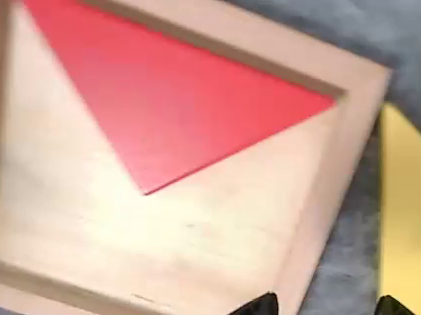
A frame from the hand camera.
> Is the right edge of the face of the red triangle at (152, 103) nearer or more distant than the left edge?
Nearer
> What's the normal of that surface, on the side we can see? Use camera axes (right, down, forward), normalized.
x=-0.27, y=0.17, z=-0.95
